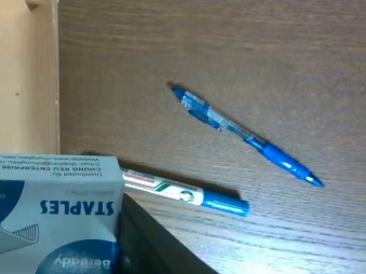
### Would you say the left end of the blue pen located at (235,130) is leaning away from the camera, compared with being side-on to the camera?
nope

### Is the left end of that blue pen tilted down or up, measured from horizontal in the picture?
up

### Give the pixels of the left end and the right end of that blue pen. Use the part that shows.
(165,87) and (324,184)

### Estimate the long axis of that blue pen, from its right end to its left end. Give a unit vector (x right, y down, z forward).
(-0.80, -0.54, -0.26)

